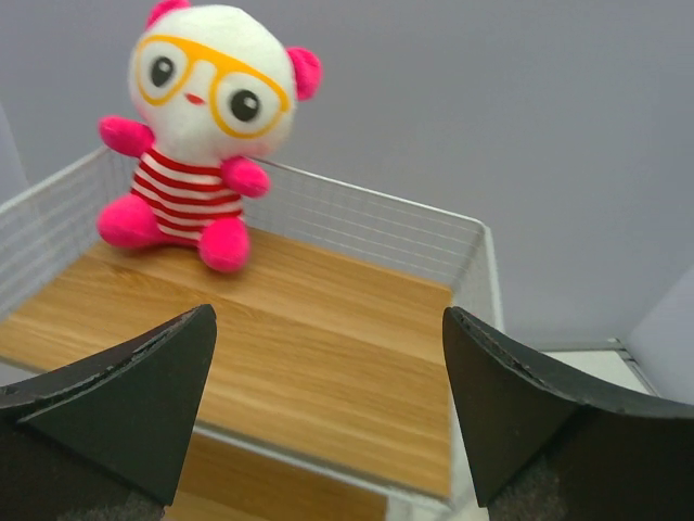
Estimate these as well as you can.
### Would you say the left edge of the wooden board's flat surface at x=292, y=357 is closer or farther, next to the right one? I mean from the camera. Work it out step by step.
Normal (right, down, forward): [0.21, -0.77, -0.61]
Result: closer

